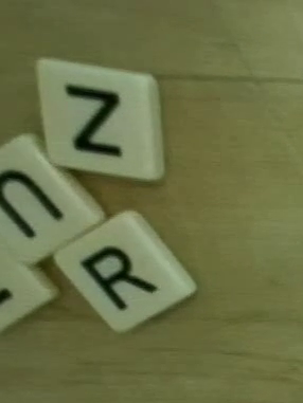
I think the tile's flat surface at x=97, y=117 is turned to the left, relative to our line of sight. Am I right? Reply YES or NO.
YES
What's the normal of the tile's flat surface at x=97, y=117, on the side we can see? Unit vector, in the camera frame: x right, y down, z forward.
(-0.48, 0.16, -0.86)
